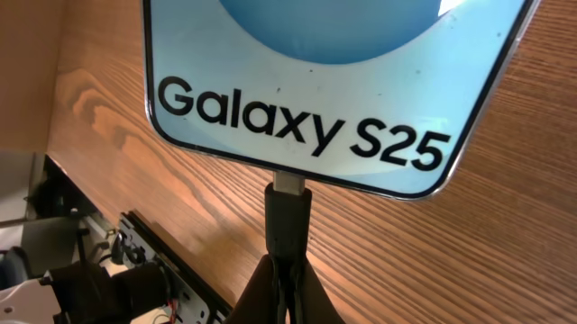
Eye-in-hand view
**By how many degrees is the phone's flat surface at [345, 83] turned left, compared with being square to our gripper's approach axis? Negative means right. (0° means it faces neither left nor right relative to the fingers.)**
14

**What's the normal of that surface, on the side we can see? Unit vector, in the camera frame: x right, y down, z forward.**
[-0.24, 0.38, -0.89]

